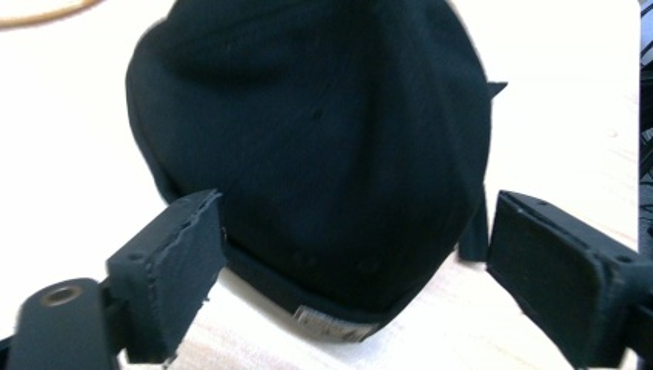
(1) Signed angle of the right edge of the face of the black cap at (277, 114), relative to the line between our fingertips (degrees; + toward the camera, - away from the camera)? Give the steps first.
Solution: Normal (right, down, forward): x=-0.34, y=0.14, z=-0.93
Line between the fingertips: x=1.00, y=0.01, z=0.01
Result: 20
